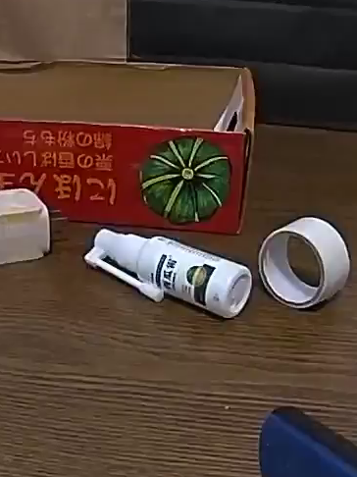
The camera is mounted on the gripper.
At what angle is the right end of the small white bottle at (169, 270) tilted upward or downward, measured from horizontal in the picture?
17 deg down.
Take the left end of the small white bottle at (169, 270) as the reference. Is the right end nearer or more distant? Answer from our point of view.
Nearer.
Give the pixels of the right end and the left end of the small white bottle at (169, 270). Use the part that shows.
(249, 294) and (89, 245)
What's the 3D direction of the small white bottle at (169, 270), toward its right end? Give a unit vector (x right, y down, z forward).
[0.79, 0.21, -0.58]
